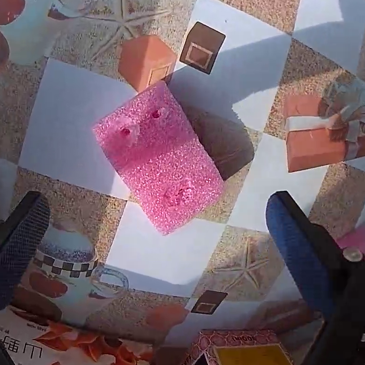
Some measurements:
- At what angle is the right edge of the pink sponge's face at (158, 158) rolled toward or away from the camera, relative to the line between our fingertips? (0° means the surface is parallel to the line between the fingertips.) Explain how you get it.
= Normal (right, down, forward): x=0.23, y=0.30, z=-0.93
Line between the fingertips: x=0.99, y=-0.01, z=0.10
Result: Away from the camera by 7 degrees.
